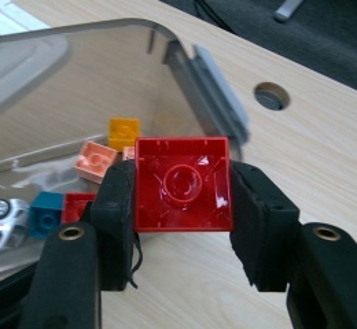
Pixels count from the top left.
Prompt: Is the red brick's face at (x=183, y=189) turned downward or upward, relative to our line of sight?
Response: up

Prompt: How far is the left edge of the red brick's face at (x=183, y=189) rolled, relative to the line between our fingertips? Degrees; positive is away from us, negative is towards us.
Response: 2

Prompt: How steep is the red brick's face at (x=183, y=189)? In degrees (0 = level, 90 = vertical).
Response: 14 deg

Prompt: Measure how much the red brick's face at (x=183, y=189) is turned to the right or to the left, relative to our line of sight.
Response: 3 deg right

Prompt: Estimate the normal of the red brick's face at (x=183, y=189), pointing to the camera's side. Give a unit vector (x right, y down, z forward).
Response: [0.04, -0.29, -0.96]

